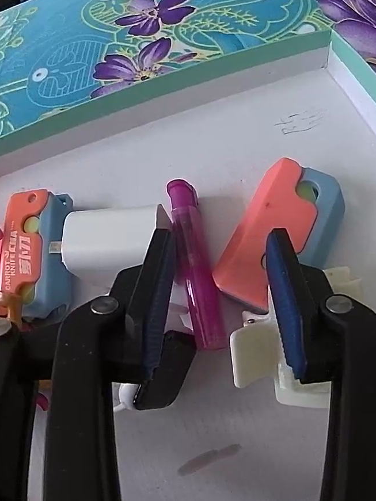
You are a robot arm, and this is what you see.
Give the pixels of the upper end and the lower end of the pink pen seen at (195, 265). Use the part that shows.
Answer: (180, 178) and (212, 351)
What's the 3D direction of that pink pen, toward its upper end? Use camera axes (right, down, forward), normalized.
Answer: (-0.16, -0.93, 0.33)
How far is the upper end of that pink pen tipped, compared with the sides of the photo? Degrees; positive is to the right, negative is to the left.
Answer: -11
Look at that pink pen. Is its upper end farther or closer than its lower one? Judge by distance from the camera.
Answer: Farther.
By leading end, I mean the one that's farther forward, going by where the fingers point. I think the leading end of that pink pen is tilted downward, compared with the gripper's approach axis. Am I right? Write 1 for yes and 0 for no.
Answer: 0
